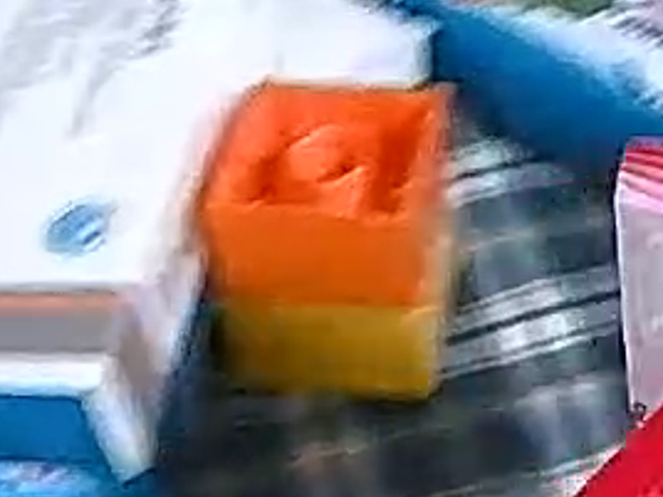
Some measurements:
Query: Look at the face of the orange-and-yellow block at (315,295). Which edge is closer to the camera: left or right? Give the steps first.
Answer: Normal (right, down, forward): x=-0.19, y=0.66, z=-0.72
Result: Right
